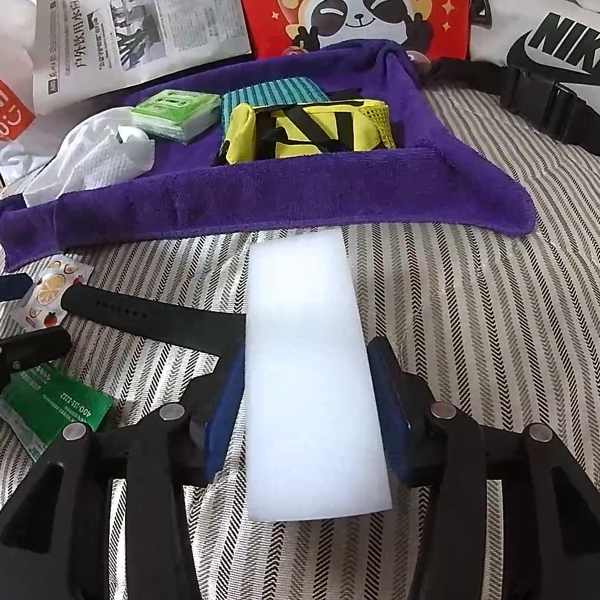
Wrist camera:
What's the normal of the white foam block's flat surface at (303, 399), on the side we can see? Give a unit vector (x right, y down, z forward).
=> [-0.15, -0.54, -0.83]
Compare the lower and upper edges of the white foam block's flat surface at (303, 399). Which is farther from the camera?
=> Upper
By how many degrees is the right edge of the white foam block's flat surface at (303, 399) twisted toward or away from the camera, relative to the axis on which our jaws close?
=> Toward by 8 degrees
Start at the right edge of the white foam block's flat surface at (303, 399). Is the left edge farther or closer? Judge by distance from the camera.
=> Farther
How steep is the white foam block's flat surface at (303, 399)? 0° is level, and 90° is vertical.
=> 2 degrees
